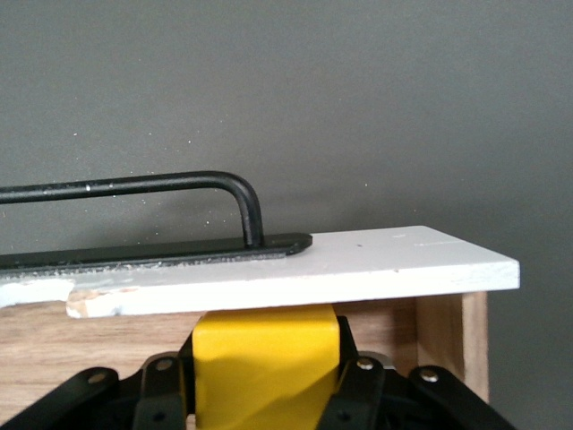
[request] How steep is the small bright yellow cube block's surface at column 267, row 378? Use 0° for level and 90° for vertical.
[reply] 4 deg.
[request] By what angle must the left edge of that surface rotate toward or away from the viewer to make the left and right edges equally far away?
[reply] Turn it toward the viewer by 3 deg.
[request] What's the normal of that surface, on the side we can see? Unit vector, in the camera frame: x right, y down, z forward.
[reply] [0.00, 0.04, -1.00]
